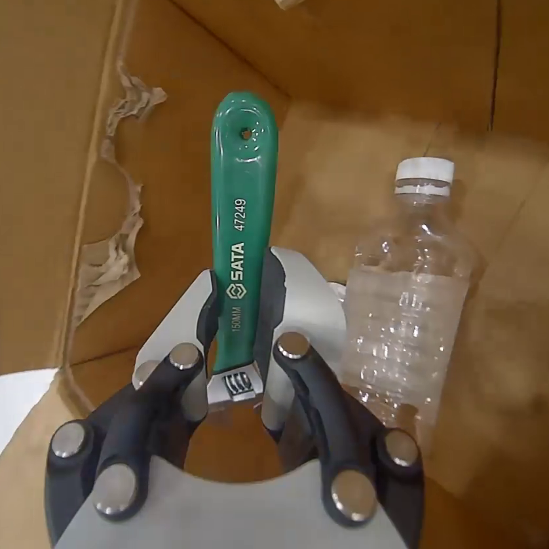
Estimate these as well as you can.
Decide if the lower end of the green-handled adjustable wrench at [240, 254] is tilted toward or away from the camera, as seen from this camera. away from the camera
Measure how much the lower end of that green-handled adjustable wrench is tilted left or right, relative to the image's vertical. 3° left
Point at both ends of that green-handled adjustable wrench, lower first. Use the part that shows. [231, 407] and [249, 92]
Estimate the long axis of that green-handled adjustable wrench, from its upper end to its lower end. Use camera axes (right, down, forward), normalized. (-0.10, 0.89, 0.45)
